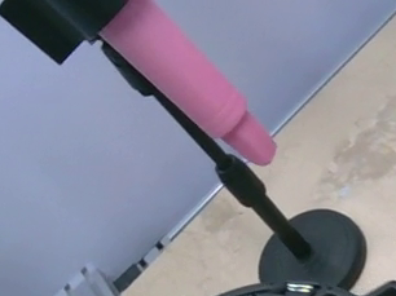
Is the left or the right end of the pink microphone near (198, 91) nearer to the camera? left
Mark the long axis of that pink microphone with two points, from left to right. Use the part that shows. (113, 14) and (272, 159)
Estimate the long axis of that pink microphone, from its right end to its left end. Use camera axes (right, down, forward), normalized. (-0.73, -0.59, -0.35)
